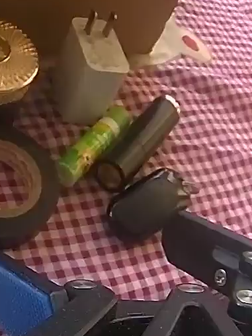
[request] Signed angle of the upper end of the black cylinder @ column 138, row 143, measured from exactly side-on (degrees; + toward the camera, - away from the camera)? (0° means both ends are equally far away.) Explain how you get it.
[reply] Ends: upper column 174, row 98; lower column 101, row 187
Axis, lower to upper (right, down, forward): x=0.52, y=-0.57, z=0.64
Result: -44
